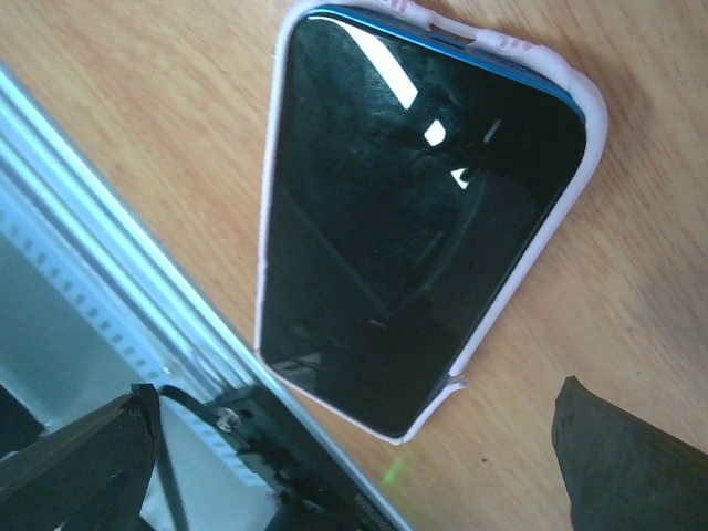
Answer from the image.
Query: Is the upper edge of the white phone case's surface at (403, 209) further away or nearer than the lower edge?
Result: Nearer.
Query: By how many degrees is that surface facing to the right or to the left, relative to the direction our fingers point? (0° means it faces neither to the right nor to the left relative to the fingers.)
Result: To the left by 27°.
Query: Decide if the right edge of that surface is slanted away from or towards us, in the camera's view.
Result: Towards us.
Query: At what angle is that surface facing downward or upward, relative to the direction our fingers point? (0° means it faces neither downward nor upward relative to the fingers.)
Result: Downward by 12°.
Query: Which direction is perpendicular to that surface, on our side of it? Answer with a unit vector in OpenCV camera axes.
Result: x=-0.45, y=0.56, z=-0.70
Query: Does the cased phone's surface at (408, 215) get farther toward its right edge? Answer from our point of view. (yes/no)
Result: No.
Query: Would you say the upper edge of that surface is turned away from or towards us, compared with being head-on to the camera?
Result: Towards us.
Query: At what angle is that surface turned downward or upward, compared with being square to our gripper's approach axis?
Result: Downward by 12°.
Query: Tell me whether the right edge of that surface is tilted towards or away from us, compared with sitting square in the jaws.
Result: Towards us.
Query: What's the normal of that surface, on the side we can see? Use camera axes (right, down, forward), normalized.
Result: x=-0.45, y=0.56, z=-0.70
